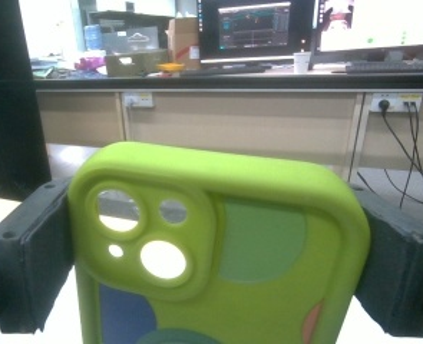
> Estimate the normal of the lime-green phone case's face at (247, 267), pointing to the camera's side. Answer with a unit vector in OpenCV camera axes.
(-0.05, 0.29, -0.95)
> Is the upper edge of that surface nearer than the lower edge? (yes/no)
yes
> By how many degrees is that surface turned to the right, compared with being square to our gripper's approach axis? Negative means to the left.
-11
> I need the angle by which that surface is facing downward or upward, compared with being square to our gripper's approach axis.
1° up
